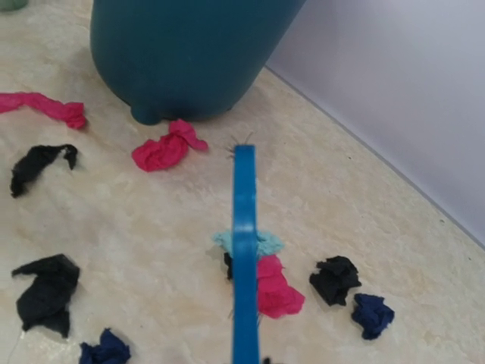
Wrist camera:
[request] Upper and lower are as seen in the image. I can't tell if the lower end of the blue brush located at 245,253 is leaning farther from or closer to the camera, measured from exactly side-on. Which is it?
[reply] closer
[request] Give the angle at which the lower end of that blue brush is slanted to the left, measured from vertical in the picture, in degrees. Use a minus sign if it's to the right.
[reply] 0
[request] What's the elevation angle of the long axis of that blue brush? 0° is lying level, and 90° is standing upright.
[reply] 17 degrees
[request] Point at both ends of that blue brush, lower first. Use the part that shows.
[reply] 246,363 and 244,145
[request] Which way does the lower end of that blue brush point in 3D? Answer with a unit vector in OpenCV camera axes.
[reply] [0.01, 0.93, -0.37]
